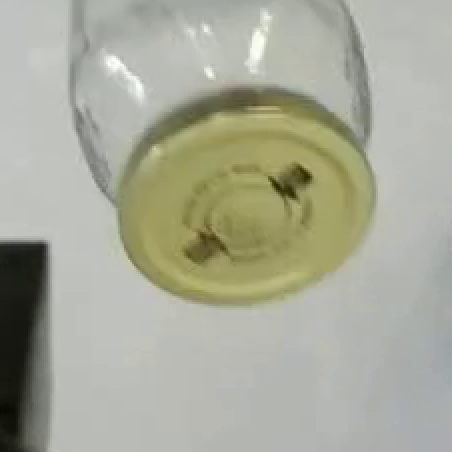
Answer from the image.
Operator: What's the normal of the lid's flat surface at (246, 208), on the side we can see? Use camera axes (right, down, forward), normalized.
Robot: x=0.20, y=0.42, z=-0.88
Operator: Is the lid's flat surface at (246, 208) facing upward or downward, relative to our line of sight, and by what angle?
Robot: Down by 25 degrees.
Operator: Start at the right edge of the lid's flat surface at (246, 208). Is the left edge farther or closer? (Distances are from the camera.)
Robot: Closer.
